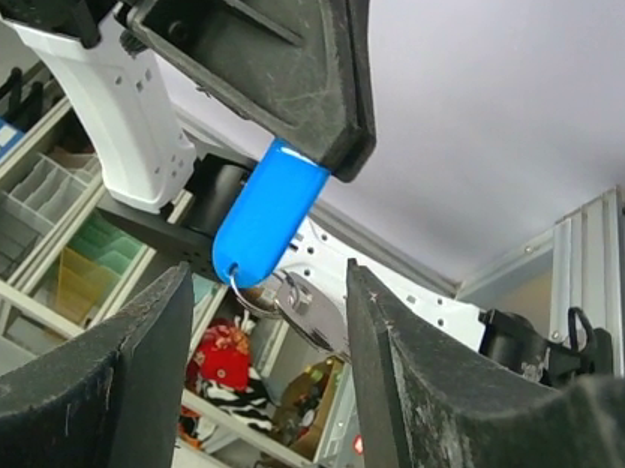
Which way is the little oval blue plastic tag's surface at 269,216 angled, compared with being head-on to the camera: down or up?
Up.

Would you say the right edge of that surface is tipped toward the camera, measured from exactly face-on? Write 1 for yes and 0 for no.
1

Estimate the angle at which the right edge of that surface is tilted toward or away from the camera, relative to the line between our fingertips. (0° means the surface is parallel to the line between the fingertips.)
26° toward the camera.

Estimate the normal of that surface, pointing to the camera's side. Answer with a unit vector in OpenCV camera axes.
(-0.42, -0.29, -0.86)

